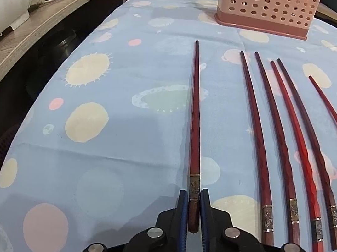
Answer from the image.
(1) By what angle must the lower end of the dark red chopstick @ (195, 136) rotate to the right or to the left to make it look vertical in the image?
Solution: turn it 1 degree right
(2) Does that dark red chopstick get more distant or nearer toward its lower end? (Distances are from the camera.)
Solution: nearer
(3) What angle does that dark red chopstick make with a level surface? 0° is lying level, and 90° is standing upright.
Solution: 1 degree
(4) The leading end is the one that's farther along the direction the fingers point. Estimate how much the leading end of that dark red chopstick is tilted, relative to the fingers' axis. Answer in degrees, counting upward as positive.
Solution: 43
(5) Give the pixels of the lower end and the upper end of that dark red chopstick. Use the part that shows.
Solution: (193, 233) and (196, 40)
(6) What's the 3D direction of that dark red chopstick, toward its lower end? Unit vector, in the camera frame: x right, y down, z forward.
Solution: x=-0.09, y=0.79, z=-0.60
